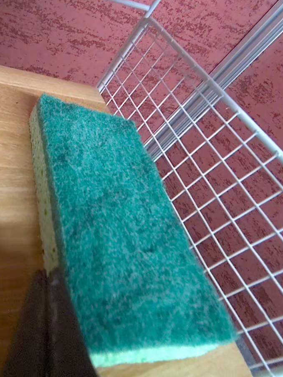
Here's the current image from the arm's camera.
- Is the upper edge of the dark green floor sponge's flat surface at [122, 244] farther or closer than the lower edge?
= Farther
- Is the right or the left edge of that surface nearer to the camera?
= Left
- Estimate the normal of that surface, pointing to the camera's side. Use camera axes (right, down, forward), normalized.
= (0.58, -0.57, -0.59)
